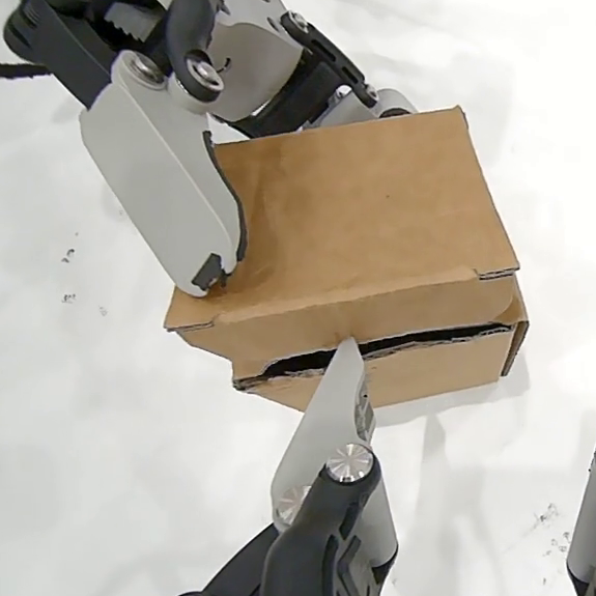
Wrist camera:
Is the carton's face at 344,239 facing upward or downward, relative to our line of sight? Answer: up
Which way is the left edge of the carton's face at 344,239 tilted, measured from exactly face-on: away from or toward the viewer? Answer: away
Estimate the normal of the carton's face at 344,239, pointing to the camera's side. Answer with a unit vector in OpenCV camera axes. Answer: [-0.36, -0.49, -0.79]
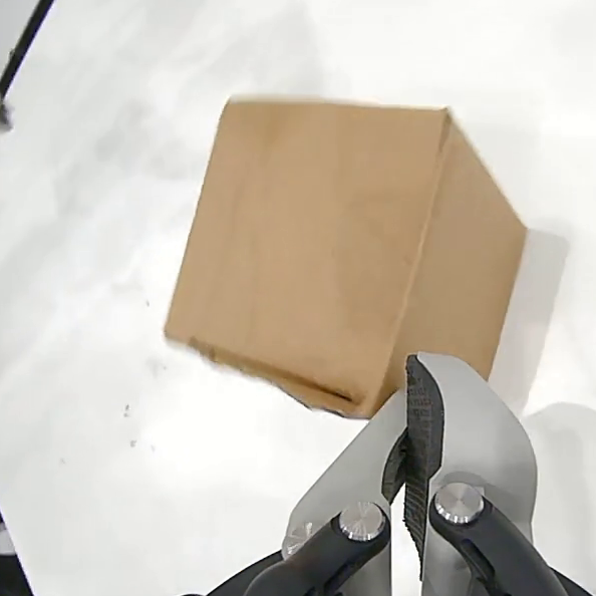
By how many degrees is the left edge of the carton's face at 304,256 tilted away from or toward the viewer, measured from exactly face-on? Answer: away by 39 degrees
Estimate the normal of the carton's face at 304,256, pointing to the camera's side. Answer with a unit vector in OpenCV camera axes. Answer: [-0.62, -0.17, -0.77]
